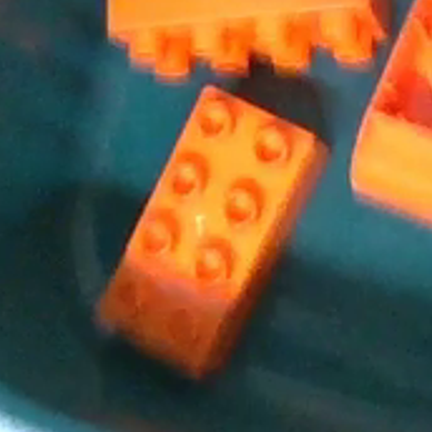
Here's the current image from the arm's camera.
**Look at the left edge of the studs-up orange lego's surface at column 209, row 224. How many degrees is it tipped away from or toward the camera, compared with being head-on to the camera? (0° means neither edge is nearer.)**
away by 18°

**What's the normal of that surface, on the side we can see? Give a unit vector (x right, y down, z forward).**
[-0.30, -0.13, -0.94]

